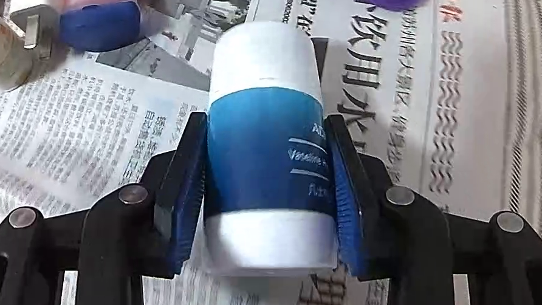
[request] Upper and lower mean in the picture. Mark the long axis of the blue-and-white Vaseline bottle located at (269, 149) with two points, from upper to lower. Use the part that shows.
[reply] (266, 21) and (273, 274)
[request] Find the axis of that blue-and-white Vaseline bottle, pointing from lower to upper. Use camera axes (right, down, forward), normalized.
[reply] (-0.03, -0.94, 0.34)
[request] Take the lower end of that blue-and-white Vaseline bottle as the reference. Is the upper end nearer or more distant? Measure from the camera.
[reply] more distant
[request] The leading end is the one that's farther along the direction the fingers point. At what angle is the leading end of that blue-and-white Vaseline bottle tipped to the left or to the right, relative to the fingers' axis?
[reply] to the left by 2°
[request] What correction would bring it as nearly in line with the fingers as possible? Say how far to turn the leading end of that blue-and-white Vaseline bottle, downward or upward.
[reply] turn it downward by 36°
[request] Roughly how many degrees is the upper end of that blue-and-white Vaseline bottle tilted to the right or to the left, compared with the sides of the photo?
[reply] to the left by 2°
